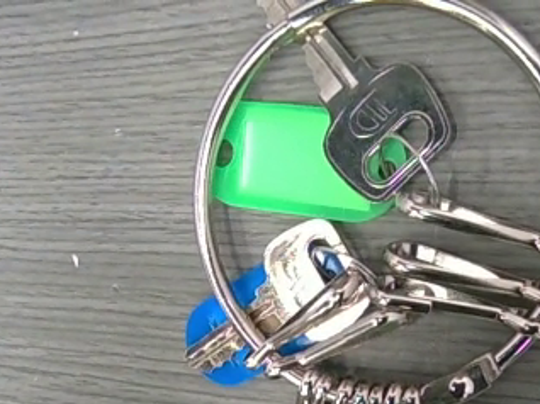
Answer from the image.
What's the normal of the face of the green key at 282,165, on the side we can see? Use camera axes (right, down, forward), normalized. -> (-0.47, 0.02, -0.88)
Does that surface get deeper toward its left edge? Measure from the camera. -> Yes.
